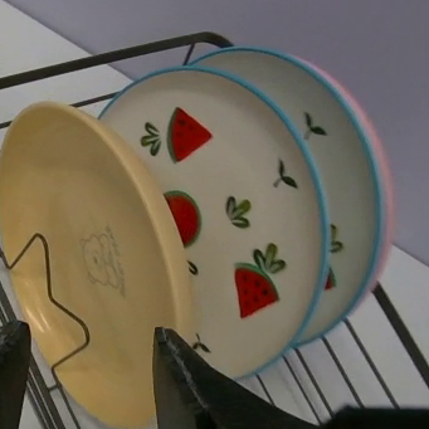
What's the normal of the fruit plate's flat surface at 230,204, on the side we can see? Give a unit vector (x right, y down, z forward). (-0.59, 0.13, -0.80)
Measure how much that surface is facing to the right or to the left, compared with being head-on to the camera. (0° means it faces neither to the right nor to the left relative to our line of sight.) 35 degrees to the left
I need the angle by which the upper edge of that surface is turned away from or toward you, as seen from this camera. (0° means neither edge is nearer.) 8 degrees toward me
